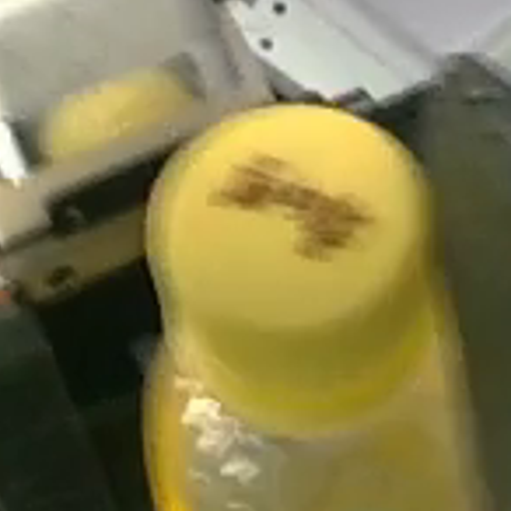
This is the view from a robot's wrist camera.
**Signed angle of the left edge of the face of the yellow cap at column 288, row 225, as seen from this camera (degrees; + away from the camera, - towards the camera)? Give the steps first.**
Normal (right, down, forward): x=-0.40, y=-0.36, z=-0.85
Result: 24

